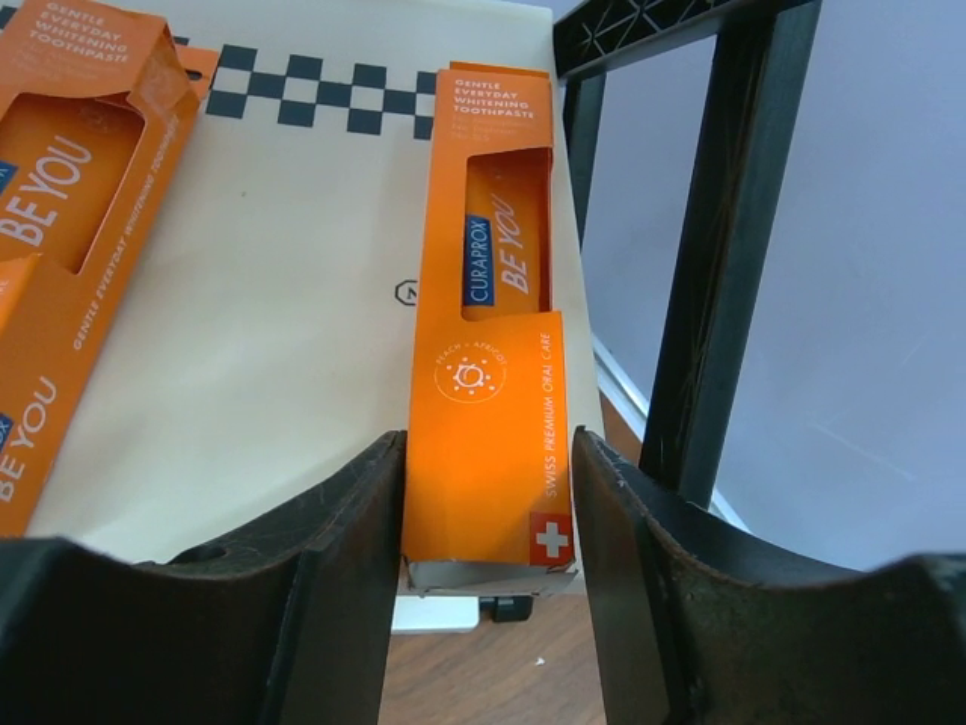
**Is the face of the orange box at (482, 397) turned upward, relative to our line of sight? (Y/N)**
Y

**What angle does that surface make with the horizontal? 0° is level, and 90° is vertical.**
11 degrees

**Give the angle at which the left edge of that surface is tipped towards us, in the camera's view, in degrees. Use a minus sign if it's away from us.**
-1

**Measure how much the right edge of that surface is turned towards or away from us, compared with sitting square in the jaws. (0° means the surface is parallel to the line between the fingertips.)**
0 degrees

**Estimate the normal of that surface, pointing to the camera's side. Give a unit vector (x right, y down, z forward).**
(-0.02, -0.46, -0.89)

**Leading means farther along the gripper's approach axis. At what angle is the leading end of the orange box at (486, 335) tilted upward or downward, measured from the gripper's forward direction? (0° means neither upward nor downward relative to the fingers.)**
Upward by 11 degrees

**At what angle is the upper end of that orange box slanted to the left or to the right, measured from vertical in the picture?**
0 degrees

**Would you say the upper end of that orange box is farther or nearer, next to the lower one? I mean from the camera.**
Farther

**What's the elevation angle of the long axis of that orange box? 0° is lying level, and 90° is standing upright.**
0 degrees

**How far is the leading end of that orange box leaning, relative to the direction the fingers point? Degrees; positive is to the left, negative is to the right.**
0

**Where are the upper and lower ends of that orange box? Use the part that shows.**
(487, 64) and (484, 593)

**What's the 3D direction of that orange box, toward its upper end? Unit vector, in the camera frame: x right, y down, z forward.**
(0.01, -0.87, 0.50)

